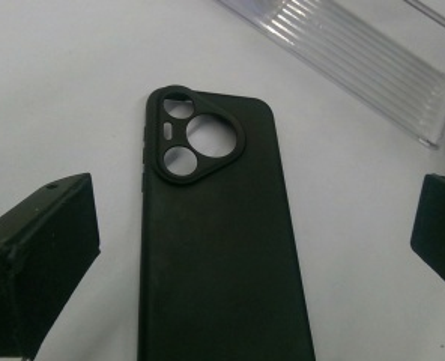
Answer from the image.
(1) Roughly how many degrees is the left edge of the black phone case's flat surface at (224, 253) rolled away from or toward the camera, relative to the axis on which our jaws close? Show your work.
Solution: Normal (right, down, forward): (0.24, -0.42, -0.88)
Line between the fingertips: (1.00, 0.00, 0.01)
Result: toward the camera by 13 degrees
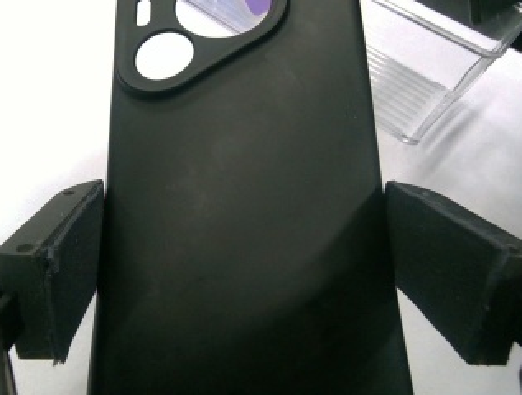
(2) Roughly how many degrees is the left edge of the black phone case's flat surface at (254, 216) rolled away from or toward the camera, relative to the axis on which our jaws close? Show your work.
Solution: Normal (right, down, forward): (0.11, -0.24, -0.96)
Line between the fingertips: (0.99, 0.00, 0.15)
Result: away from the camera by 2 degrees
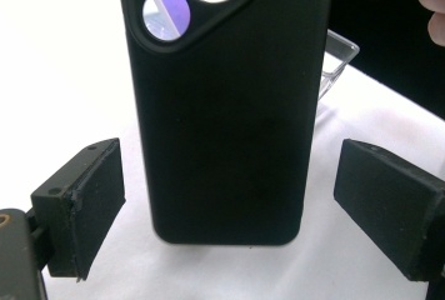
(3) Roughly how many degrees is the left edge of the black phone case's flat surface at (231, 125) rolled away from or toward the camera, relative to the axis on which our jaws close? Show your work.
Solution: Normal (right, down, forward): (0.04, 0.38, -0.92)
Line between the fingertips: (1.00, 0.00, 0.08)
Result: away from the camera by 2 degrees
